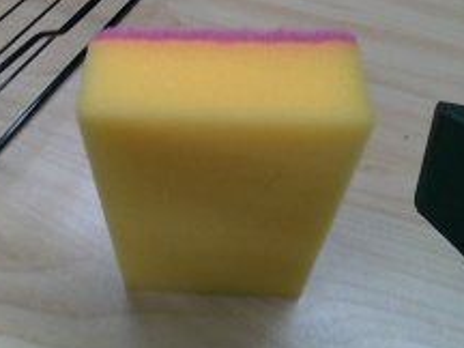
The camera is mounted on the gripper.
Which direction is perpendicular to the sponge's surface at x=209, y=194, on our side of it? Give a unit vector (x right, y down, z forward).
x=0.02, y=0.83, z=-0.56

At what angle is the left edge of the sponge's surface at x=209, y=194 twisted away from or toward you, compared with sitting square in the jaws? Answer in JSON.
{"direction": "away", "degrees": 5}

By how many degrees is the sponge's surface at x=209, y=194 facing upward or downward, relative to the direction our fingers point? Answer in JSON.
{"direction": "down", "degrees": 30}

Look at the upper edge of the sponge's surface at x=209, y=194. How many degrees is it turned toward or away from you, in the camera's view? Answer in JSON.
{"direction": "toward", "degrees": 59}

